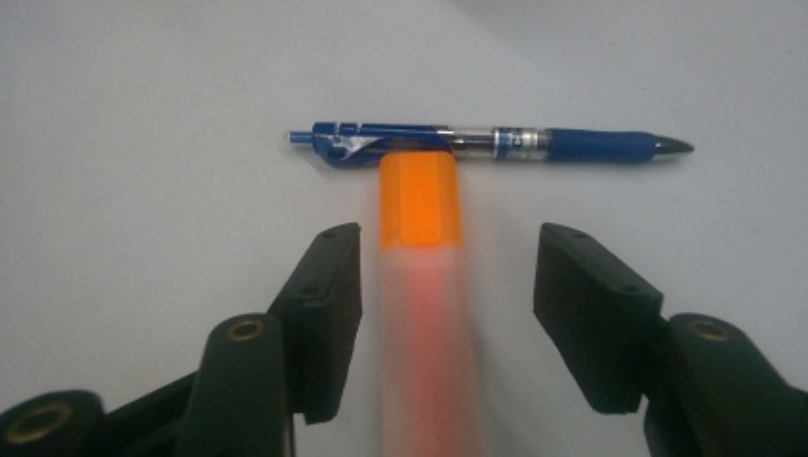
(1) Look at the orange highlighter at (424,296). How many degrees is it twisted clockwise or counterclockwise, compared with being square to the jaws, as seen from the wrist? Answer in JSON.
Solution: {"direction": "counterclockwise", "degrees": 1}
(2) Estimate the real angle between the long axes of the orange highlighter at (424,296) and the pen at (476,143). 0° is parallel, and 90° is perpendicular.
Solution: 87 degrees.
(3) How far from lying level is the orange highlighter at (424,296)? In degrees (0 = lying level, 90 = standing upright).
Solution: 5 degrees.
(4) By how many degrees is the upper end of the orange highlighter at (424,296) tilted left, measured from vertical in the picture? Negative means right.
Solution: 2
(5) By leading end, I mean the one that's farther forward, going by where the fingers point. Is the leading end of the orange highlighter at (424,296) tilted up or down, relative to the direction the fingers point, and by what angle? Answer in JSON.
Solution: {"direction": "up", "degrees": 53}
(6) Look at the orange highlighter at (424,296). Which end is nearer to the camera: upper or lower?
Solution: Lower.
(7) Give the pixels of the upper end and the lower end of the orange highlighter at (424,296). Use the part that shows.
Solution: (419,152) and (430,456)
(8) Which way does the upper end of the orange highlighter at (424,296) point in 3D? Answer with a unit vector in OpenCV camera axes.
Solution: x=-0.02, y=-0.94, z=0.33
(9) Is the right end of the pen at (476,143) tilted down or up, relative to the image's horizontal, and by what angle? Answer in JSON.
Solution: {"direction": "down", "degrees": 2}
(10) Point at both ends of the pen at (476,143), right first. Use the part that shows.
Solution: (692,149) and (288,138)
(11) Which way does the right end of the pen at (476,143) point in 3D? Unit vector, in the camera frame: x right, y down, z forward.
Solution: x=1.00, y=0.03, z=-0.01
